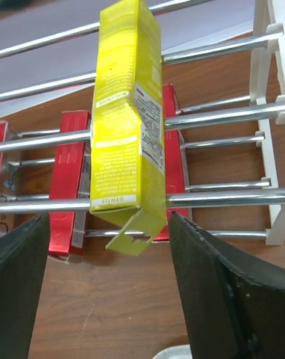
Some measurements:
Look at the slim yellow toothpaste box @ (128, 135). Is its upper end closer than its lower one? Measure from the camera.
no
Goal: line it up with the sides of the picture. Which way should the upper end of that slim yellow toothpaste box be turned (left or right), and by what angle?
0°
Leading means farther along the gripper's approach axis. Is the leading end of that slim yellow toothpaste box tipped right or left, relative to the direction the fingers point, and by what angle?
right by 1°
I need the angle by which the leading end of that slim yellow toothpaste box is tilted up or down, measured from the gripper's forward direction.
up by 21°
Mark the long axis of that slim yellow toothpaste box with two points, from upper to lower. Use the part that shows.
(127, 0) and (127, 254)
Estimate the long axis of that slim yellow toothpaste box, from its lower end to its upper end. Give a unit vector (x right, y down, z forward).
[-0.02, -0.94, 0.33]
